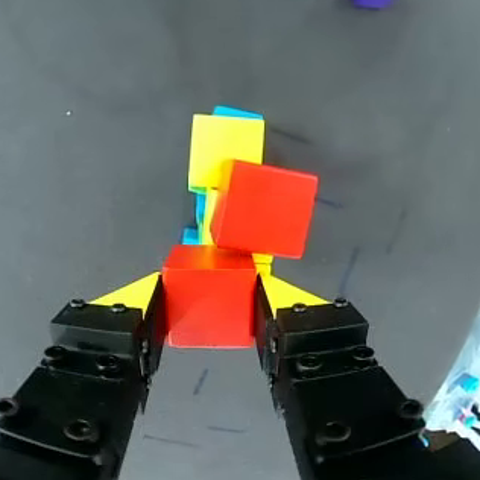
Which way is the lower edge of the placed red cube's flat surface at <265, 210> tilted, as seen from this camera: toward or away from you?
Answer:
Away from me
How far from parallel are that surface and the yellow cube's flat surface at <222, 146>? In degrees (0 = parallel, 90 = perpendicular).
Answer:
4 deg
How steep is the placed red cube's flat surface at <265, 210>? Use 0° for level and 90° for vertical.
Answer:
6 deg
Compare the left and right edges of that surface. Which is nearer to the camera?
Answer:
The left edge
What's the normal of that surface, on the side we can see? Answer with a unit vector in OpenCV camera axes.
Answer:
x=0.11, y=0.33, z=-0.94
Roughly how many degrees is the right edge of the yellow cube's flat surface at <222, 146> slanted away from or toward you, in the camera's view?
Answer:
Away from me by 5 deg
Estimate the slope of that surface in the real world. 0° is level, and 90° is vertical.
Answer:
2 deg
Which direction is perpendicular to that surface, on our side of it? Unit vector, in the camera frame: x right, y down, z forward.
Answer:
x=0.14, y=0.27, z=-0.95
